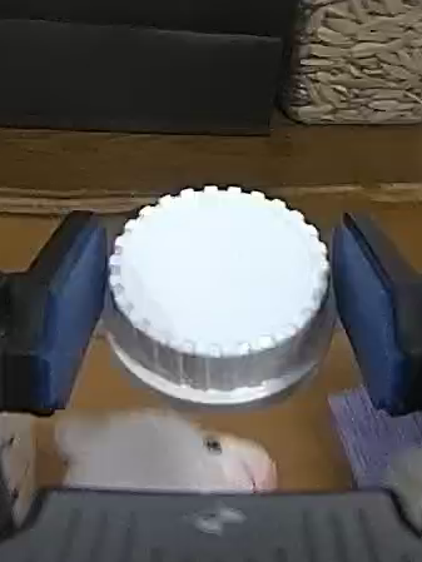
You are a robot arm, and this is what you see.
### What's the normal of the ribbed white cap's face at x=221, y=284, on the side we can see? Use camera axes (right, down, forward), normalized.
[-0.08, -0.58, -0.81]

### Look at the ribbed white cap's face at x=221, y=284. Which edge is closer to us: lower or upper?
lower

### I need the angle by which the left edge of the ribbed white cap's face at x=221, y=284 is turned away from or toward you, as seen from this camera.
away by 5°

